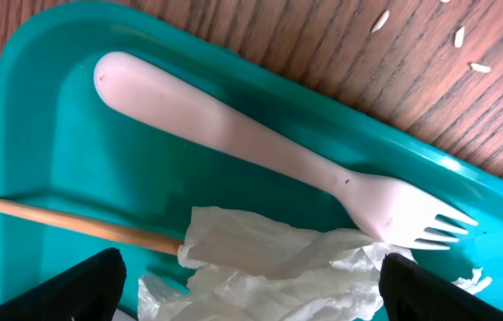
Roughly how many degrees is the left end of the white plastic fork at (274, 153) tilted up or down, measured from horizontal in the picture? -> 25° up
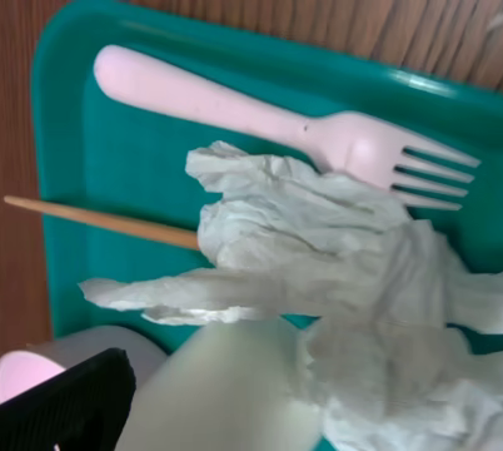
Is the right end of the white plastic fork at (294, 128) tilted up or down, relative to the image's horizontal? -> down
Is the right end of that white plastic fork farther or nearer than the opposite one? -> nearer
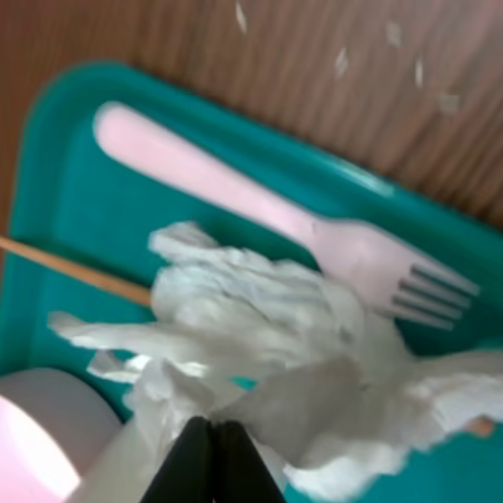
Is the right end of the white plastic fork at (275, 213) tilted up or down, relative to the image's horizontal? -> down
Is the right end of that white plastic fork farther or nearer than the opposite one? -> nearer
